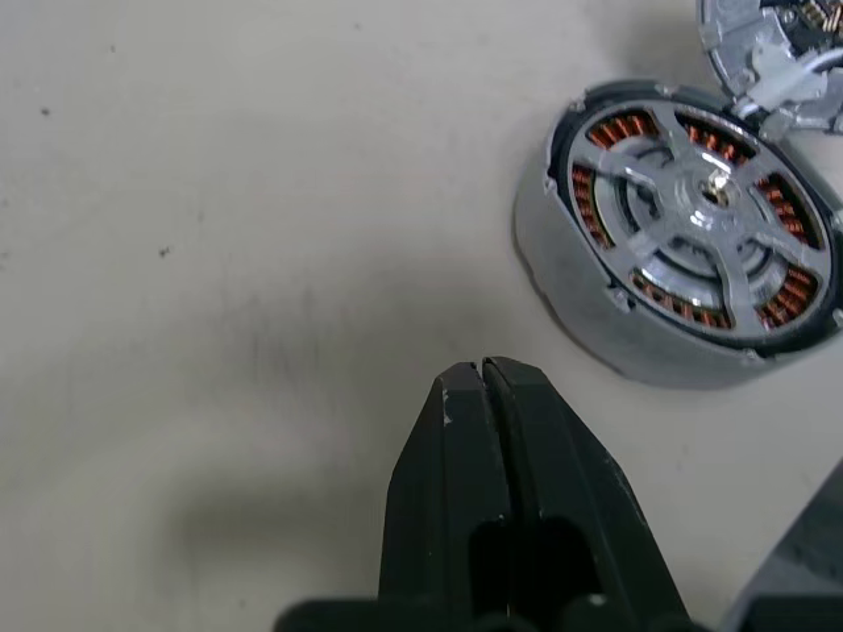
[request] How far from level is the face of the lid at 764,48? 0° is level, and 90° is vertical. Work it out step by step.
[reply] Normal (right, down, forward): [-0.45, 0.08, -0.89]
Up: [0.22, -0.41, -0.89]
Result: 49 degrees.
